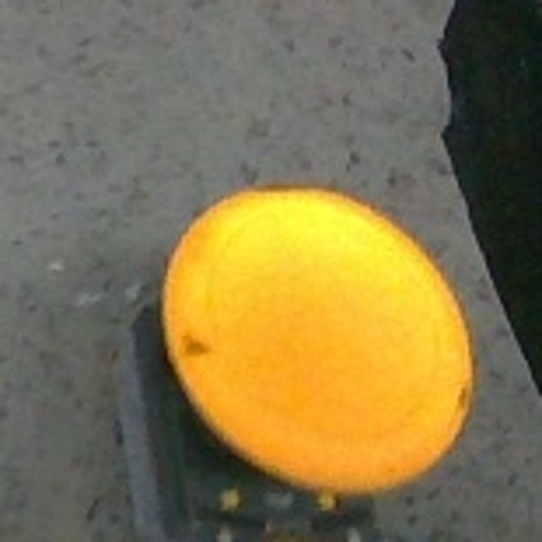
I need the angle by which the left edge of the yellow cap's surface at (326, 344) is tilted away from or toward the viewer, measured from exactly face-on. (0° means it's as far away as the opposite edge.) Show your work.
Normal (right, down, forward): x=0.24, y=-0.37, z=-0.90
Result: toward by 16 degrees
